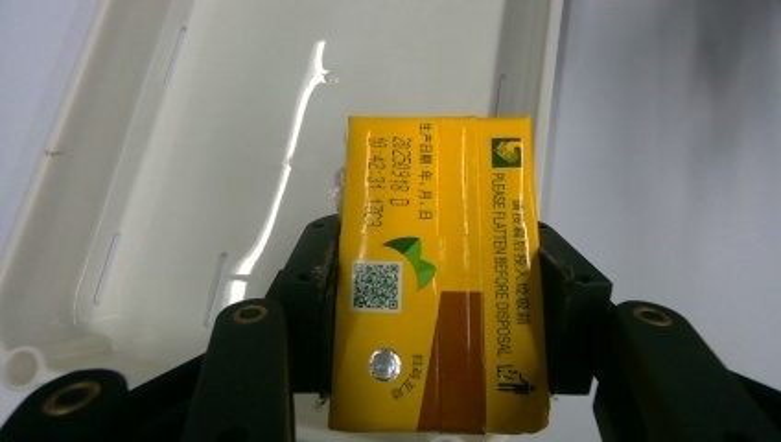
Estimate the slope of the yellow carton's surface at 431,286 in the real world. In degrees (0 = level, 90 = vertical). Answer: 5°
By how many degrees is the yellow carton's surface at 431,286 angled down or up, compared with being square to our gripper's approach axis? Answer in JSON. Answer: {"direction": "up", "degrees": 33}
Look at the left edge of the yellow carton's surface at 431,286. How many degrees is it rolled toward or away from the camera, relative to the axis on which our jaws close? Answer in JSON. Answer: {"direction": "away", "degrees": 1}
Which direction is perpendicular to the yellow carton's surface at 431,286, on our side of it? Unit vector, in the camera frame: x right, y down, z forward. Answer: (-0.02, -0.27, -0.96)
